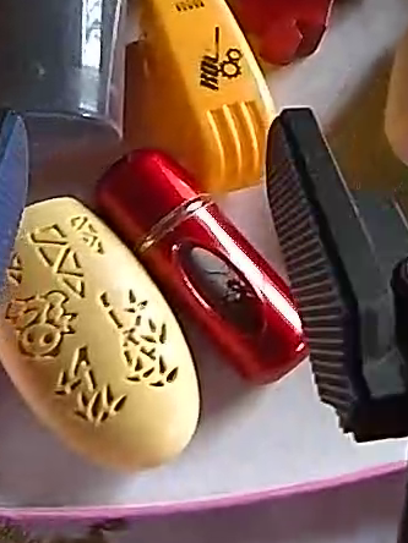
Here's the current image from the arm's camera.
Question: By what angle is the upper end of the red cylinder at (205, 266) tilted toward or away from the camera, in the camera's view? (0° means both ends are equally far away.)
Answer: Away from the camera by 5 degrees.

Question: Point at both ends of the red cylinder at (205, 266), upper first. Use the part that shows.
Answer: (118, 161) and (294, 367)

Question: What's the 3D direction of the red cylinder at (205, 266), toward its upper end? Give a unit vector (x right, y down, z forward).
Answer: x=-0.63, y=-0.77, z=0.08

